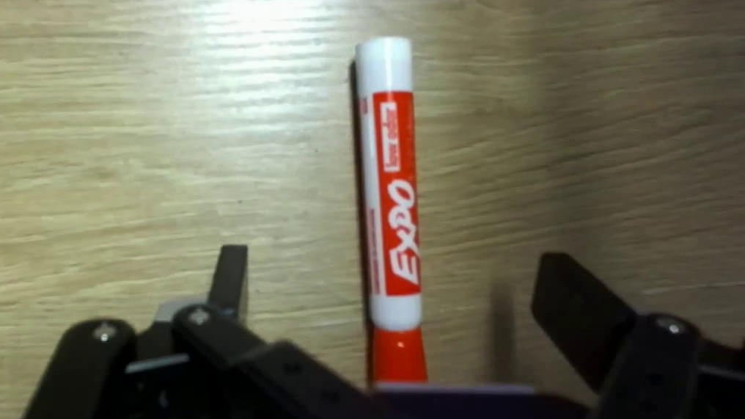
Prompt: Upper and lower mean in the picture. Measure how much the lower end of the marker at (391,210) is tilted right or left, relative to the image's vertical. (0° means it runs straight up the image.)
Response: right by 2°

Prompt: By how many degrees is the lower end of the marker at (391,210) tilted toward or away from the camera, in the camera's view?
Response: away from the camera by 2°

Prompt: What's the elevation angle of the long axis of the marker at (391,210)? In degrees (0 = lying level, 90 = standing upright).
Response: 1°

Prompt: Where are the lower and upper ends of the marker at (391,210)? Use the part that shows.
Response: (398,382) and (383,37)

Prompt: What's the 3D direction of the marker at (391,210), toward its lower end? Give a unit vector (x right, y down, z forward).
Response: [0.05, 1.00, 0.02]

